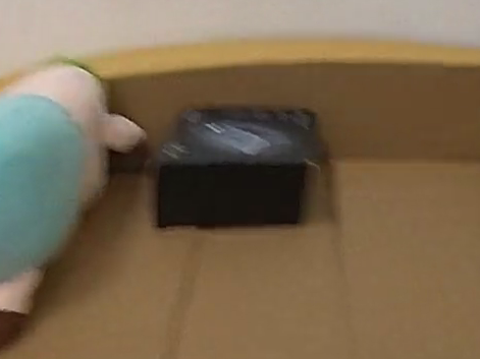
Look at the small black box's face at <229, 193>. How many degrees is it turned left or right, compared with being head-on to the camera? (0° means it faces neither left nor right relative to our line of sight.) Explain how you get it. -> Normal (right, down, forward): x=-0.11, y=0.39, z=-0.91
Result: 7 degrees left
